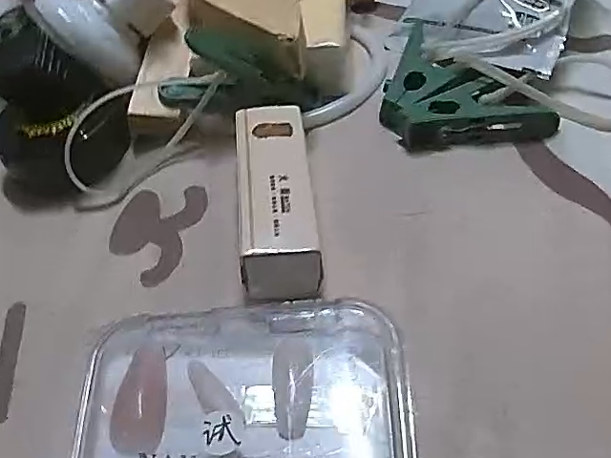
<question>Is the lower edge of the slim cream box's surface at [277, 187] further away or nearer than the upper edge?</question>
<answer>nearer</answer>
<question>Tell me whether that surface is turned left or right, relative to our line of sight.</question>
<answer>left</answer>
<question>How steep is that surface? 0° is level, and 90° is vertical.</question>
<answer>2 degrees</answer>
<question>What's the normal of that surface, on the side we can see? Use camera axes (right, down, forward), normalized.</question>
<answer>x=-0.08, y=-0.63, z=-0.77</answer>
